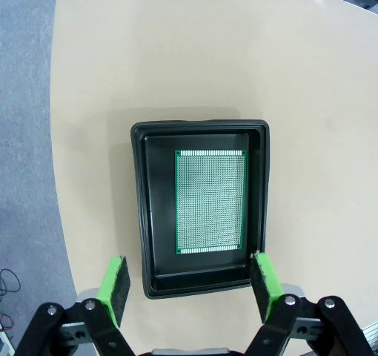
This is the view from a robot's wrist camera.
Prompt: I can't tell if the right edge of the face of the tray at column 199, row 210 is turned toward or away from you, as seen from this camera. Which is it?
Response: away

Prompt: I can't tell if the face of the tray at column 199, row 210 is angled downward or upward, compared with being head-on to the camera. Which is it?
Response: down

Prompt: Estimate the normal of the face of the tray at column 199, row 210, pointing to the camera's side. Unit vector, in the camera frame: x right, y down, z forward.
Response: (0.15, 0.19, -0.97)

